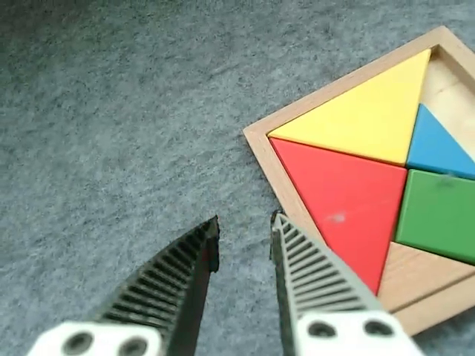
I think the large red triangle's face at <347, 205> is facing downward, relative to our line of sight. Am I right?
No

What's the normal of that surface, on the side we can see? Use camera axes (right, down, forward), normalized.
x=-0.26, y=-0.35, z=-0.90

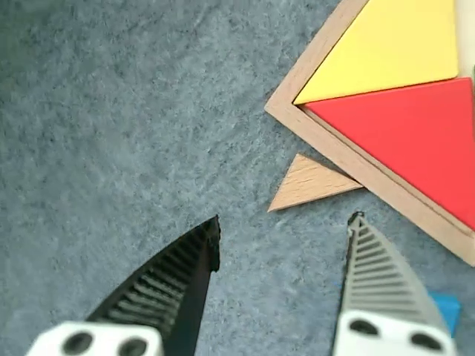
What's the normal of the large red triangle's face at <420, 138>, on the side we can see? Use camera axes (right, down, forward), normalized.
x=-0.28, y=0.19, z=-0.94

